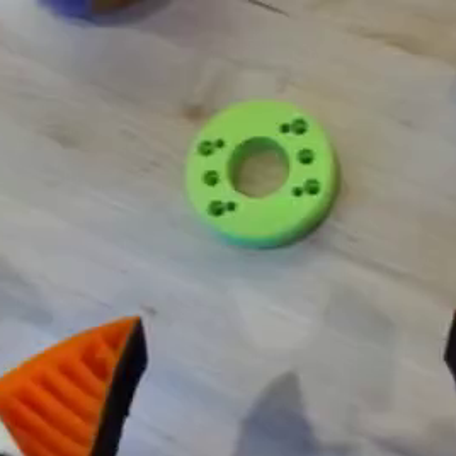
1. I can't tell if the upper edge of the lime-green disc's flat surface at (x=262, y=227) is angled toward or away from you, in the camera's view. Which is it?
away
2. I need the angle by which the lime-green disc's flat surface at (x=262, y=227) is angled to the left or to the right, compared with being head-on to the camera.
11 degrees left
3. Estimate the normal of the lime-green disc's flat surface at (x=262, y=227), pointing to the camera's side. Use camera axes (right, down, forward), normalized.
(-0.23, -0.27, -0.93)
